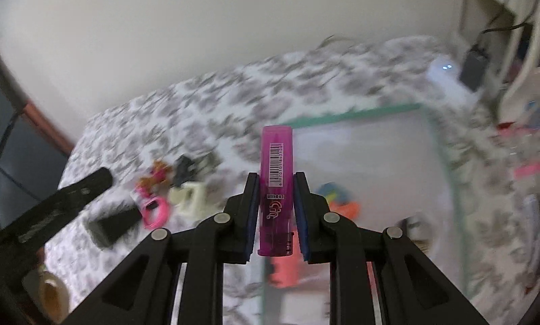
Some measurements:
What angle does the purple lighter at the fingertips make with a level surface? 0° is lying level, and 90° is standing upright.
15°
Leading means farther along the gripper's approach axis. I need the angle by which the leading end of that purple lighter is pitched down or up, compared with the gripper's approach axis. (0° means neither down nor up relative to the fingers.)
52° up
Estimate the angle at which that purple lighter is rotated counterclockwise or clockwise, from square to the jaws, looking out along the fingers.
2° clockwise
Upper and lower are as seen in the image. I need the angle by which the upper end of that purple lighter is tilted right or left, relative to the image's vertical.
1° right
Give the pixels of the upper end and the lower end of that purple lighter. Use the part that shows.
(278, 125) and (275, 256)
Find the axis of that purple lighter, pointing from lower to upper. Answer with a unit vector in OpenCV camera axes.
(0.03, -0.98, 0.21)
